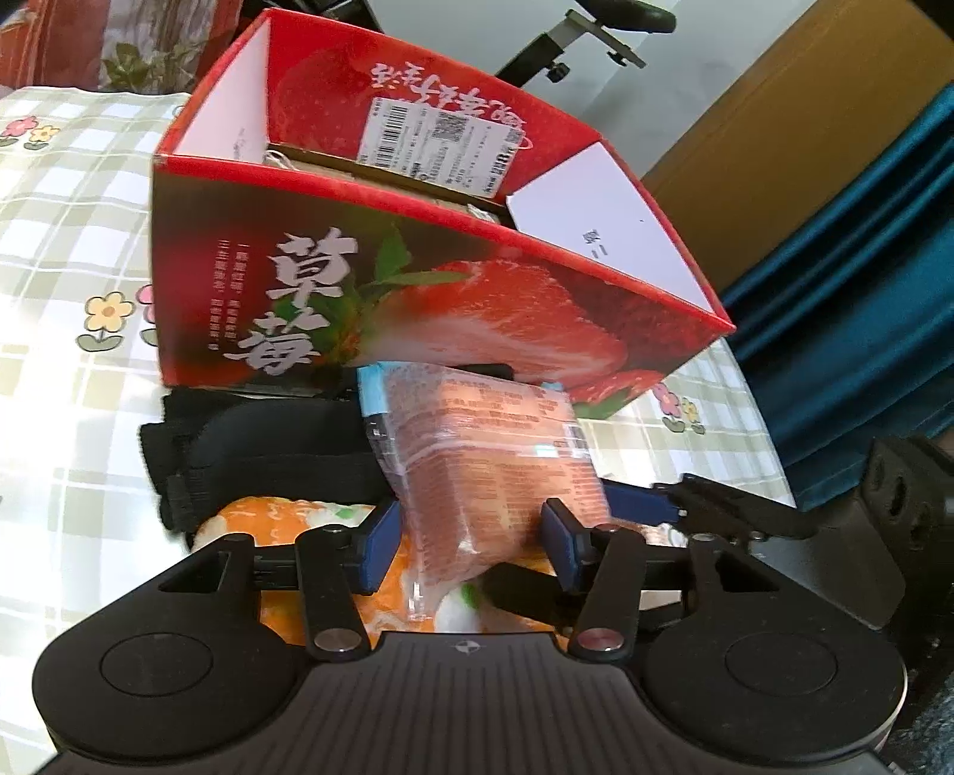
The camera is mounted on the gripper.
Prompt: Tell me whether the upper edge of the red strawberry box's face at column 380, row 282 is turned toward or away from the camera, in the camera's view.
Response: toward the camera

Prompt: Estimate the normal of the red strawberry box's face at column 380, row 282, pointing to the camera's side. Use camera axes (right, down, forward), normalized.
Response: (0.20, 0.86, -0.48)

